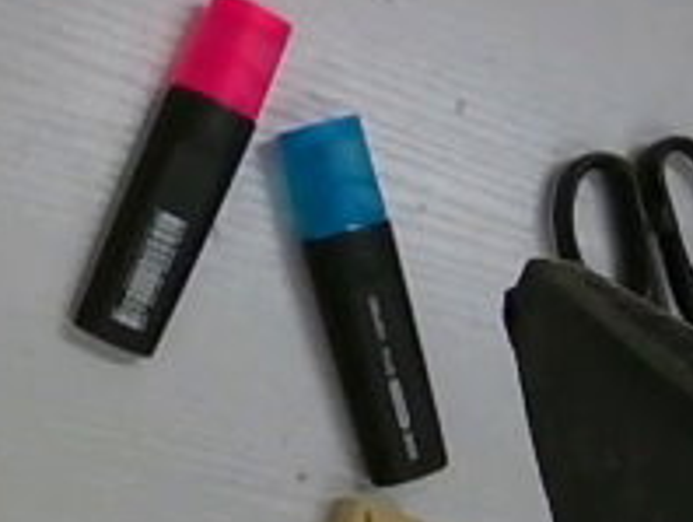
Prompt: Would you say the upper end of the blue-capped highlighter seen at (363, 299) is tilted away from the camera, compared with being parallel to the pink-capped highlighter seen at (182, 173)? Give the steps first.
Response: Ends: upper (316, 123); lower (412, 480)
Axis, lower to upper (right, down, forward): (-0.25, -0.97, -0.05)
Other ends: upper (257, 3); lower (106, 342)
Other axis, lower to upper: (0.37, -0.90, 0.20)
Result: no

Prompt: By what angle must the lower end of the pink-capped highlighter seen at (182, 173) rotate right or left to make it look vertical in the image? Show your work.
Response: Ends: lower (106, 342); upper (257, 3)
Result: turn it right by 24 degrees

